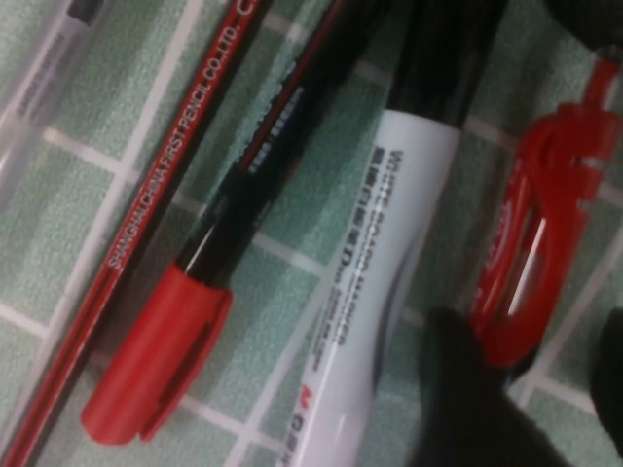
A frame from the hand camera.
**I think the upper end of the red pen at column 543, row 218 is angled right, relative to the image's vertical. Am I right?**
yep

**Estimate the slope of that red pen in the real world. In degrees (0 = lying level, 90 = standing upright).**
2°

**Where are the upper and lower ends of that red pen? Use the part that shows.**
column 598, row 58 and column 493, row 366

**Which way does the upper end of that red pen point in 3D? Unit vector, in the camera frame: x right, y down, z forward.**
x=0.27, y=-0.96, z=-0.12

